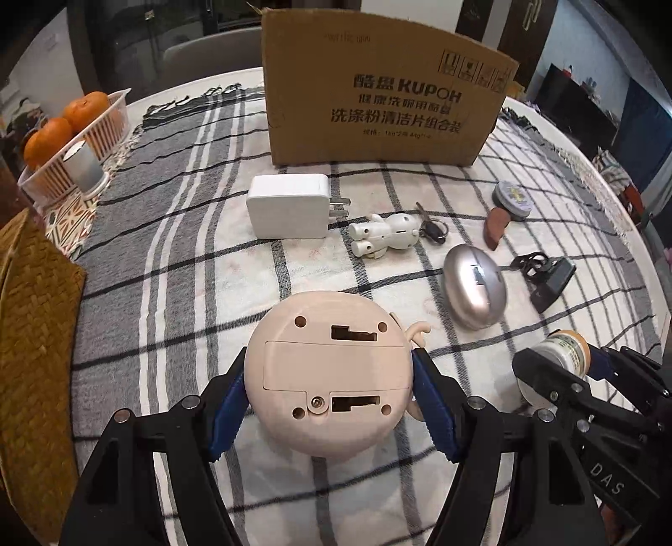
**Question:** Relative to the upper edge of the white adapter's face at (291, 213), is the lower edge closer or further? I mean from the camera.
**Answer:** further

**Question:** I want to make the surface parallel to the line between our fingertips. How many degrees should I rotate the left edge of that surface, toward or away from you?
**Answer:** turn it 3° away from me

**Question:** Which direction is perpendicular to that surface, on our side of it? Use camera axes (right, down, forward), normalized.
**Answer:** [0.07, 0.86, -0.51]

